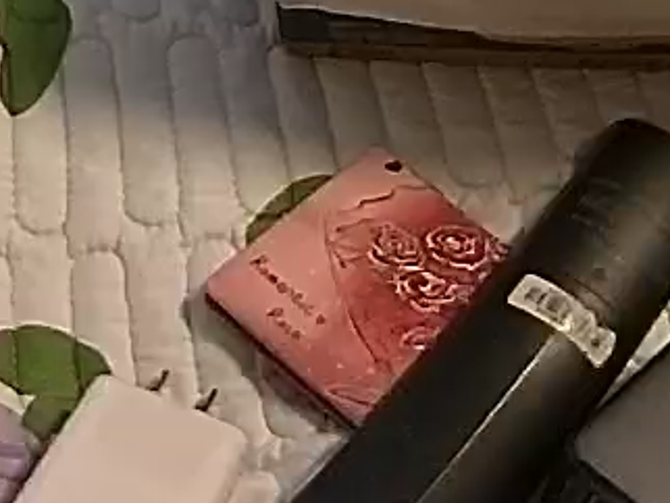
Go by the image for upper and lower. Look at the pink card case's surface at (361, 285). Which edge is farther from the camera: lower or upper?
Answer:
Upper
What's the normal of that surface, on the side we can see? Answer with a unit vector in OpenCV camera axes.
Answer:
(0.13, -0.50, -0.86)
